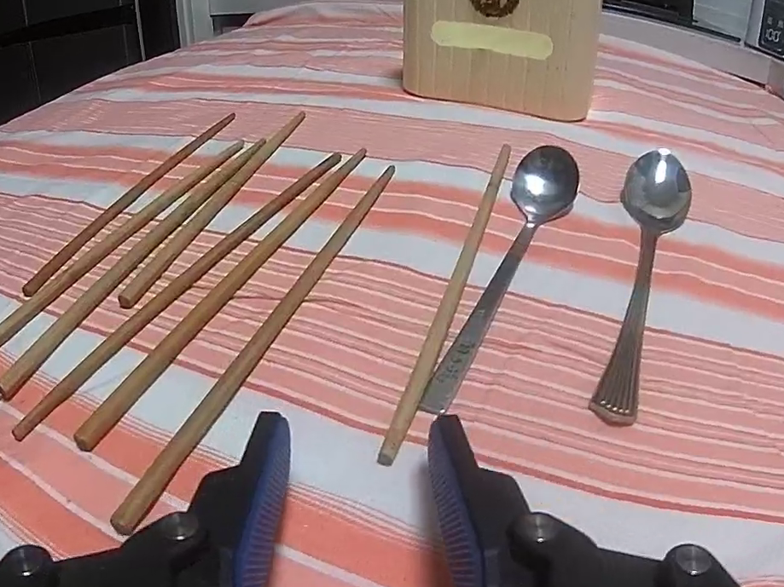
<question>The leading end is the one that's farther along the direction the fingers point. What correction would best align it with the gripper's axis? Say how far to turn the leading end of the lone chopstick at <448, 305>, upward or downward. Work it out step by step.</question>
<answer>Ends: upper <507, 144>; lower <383, 464>
Axis, lower to upper (right, down, forward): x=0.31, y=-0.57, z=0.76
Fingers: x=-0.07, y=-0.27, z=0.96
Result: Turn it downward by 22°</answer>
